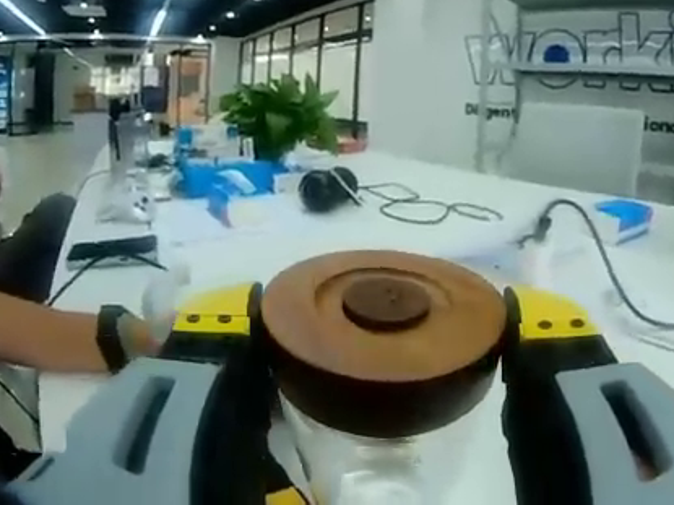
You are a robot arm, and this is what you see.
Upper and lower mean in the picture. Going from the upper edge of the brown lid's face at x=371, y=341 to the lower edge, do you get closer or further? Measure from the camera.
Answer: Closer.
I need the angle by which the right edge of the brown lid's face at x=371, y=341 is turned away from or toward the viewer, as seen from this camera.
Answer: 0 deg.
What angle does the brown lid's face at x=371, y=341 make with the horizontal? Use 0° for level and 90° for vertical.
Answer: 6 deg.
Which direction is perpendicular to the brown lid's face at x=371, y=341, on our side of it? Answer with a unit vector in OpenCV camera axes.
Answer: (-0.02, -0.85, -0.53)
